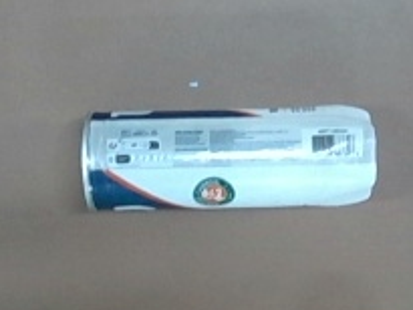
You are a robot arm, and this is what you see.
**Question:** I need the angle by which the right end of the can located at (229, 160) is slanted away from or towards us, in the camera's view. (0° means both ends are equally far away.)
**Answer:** Away by 1 degree

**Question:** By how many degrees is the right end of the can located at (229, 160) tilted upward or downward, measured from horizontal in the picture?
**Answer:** Up by 1 degree

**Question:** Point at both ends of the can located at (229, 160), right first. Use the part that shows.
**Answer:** (376, 157) and (82, 163)

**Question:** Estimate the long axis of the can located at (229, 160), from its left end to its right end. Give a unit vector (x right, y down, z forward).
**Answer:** [1.00, -0.02, -0.01]

